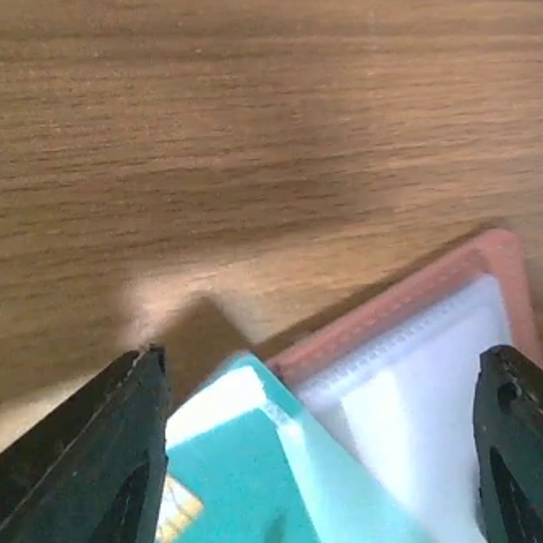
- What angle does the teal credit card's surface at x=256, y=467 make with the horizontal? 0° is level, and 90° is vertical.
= 4°
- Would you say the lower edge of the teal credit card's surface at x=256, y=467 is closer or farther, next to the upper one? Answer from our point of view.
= farther
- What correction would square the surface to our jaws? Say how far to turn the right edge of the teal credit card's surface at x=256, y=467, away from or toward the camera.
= turn it toward the camera by 29°
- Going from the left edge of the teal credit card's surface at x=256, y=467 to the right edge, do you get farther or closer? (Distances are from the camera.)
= farther
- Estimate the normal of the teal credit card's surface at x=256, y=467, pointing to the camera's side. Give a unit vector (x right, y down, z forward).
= x=0.42, y=0.28, z=-0.86
